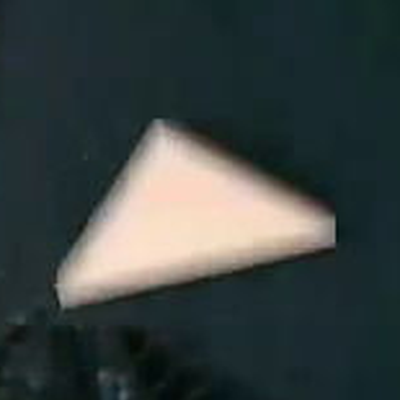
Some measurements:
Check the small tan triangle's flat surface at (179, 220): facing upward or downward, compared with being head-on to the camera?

Down.

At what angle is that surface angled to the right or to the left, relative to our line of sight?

2 deg left.

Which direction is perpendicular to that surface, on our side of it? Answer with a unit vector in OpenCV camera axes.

[-0.01, 0.37, -0.93]

